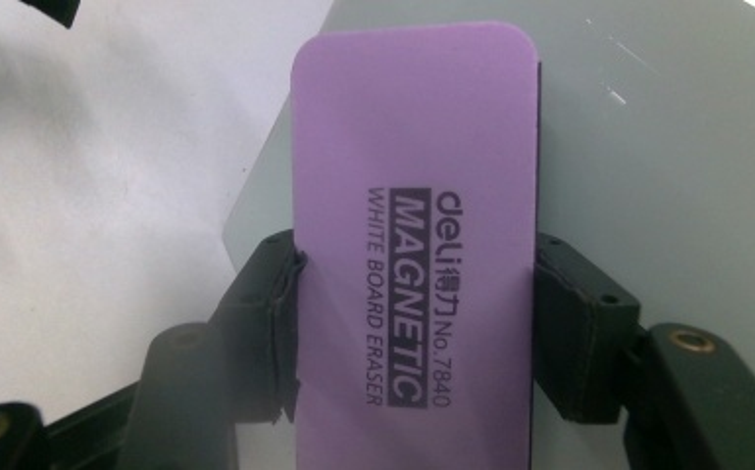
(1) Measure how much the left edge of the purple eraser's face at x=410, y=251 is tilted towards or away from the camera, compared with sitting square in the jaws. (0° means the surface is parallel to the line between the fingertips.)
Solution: 11° away
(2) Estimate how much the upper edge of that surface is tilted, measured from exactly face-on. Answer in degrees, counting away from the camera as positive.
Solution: -4
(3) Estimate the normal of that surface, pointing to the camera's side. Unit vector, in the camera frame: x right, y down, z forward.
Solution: (-0.16, 0.04, -0.99)
